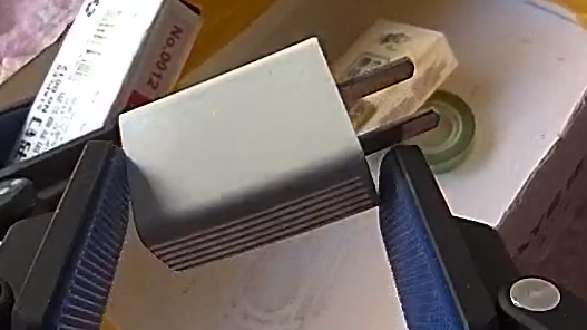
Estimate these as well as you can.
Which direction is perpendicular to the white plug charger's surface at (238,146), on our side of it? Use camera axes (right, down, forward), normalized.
x=-0.23, y=-0.35, z=-0.91
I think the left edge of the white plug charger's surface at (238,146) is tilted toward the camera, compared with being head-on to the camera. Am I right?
No.
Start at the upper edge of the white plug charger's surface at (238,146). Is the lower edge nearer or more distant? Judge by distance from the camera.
Nearer.
